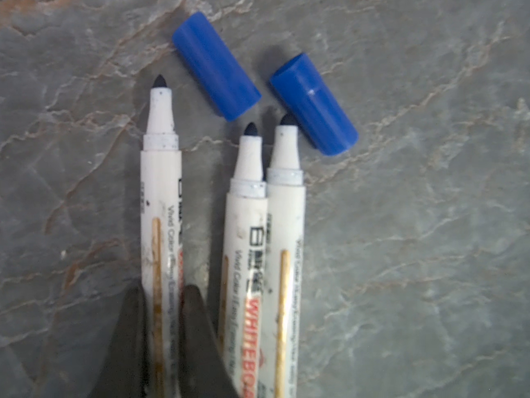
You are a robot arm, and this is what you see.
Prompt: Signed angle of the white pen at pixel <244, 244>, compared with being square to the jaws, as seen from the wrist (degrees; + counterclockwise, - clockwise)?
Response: -5

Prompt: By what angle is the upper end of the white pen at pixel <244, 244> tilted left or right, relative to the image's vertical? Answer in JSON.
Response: {"direction": "right", "degrees": 4}

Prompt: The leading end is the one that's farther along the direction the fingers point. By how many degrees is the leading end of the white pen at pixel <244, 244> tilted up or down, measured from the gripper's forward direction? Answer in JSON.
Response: {"direction": "up", "degrees": 62}

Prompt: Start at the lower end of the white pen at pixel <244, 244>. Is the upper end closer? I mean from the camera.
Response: Yep

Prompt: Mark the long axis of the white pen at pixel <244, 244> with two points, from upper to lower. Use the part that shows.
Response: <252, 123> and <234, 395>

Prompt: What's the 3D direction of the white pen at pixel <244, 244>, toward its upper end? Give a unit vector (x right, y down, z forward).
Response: [0.09, -0.99, -0.11]

